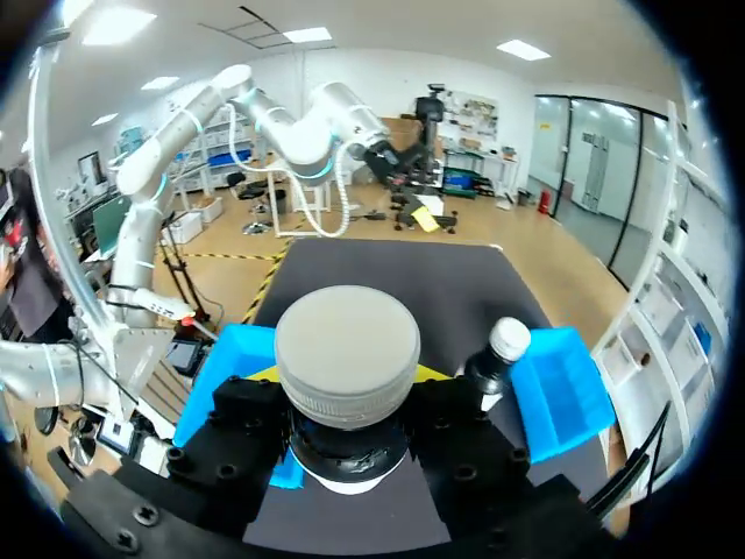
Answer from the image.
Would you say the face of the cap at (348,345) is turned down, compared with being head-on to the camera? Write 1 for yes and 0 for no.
0
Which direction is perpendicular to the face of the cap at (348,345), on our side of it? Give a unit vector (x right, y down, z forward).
[0.05, -0.67, -0.74]
